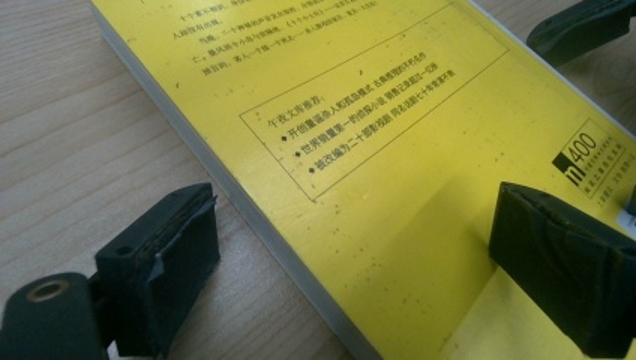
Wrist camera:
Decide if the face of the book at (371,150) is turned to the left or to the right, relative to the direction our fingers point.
Right.
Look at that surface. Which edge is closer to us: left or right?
Left.
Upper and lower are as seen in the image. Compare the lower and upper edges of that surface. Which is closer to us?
Lower.
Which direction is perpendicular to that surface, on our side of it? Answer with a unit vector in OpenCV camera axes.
[0.23, -0.41, -0.88]
